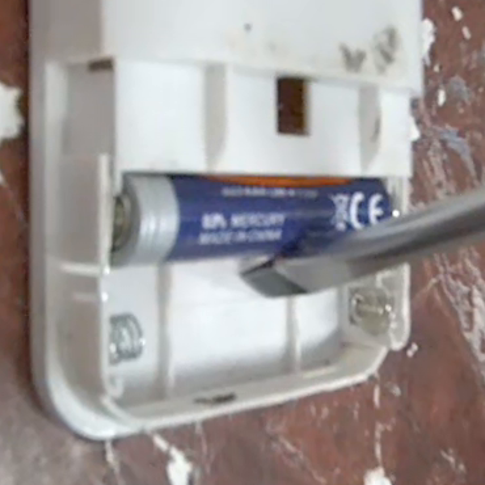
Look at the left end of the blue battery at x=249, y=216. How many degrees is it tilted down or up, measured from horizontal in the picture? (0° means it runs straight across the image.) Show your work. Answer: Ends: left x=105, y=228; right x=396, y=204
Result: 5° down
